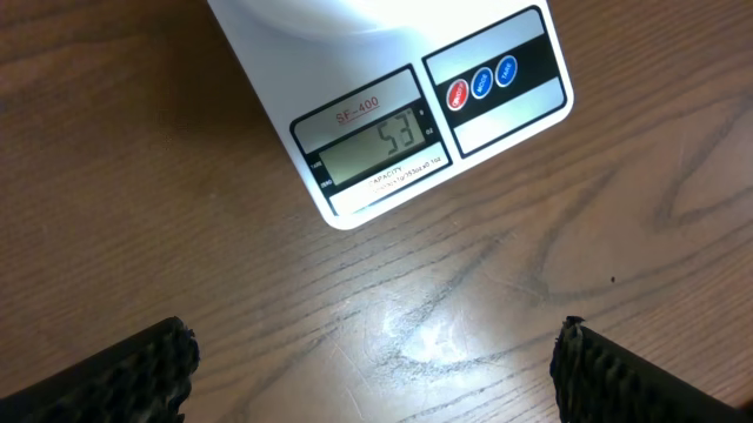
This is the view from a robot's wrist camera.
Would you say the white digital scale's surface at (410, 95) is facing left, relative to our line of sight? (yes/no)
No.
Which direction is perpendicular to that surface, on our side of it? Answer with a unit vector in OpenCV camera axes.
[0.18, 0.21, -0.96]
